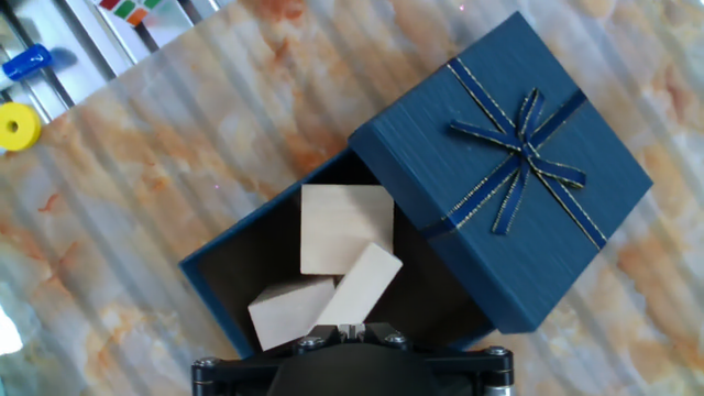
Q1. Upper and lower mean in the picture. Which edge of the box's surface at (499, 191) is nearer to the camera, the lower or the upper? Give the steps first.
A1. Normal (right, down, forward): x=0.30, y=-0.25, z=-0.92
Result: the lower edge

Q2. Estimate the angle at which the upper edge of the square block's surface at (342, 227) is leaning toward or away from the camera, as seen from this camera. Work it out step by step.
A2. Normal (right, down, forward): x=-0.05, y=0.03, z=-1.00
Result: 5 deg toward the camera

